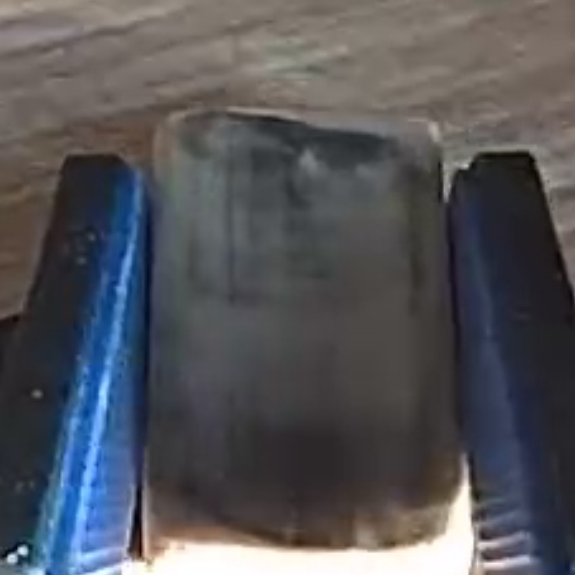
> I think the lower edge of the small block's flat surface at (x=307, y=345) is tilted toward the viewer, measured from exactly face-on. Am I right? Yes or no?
Yes.
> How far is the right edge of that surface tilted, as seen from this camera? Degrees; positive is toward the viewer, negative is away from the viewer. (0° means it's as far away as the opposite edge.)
-3
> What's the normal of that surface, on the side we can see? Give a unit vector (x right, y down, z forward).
[0.03, -0.32, -0.95]
